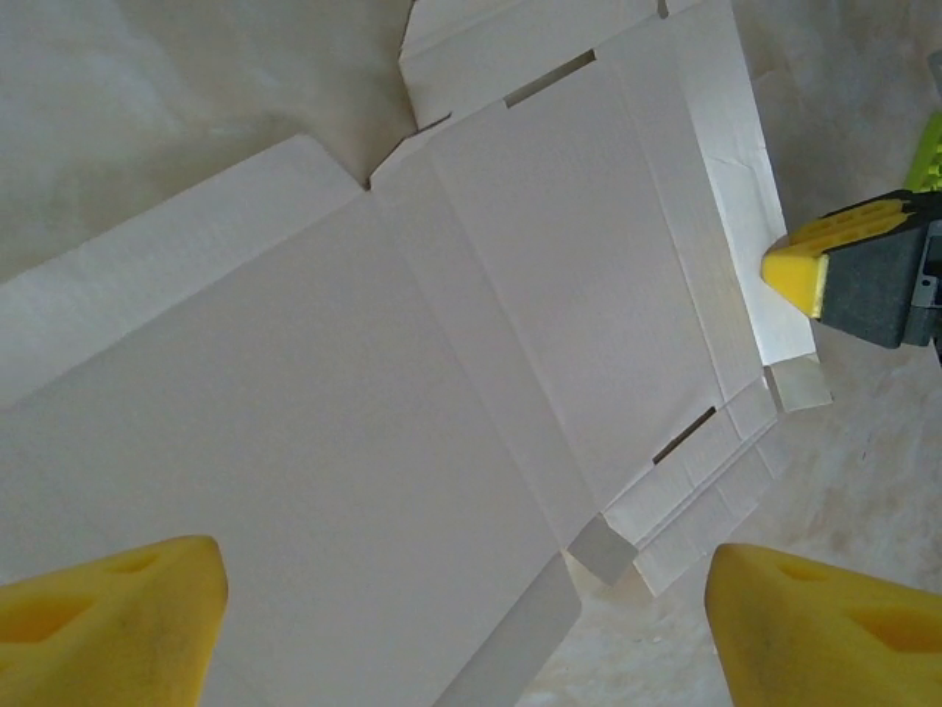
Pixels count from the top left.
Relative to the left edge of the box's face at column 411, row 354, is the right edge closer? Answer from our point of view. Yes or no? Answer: No
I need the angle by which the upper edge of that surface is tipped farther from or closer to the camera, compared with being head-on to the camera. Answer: 9 degrees closer
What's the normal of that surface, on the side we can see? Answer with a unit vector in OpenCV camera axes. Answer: x=0.49, y=0.14, z=-0.86
